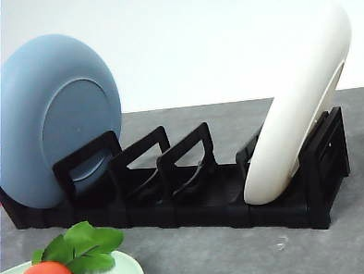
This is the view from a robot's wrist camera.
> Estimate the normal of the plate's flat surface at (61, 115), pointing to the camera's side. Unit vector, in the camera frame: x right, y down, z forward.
x=0.88, y=0.24, z=-0.41
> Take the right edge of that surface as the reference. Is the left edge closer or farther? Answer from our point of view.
Closer.
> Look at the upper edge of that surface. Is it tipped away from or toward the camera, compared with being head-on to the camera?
Toward the camera.
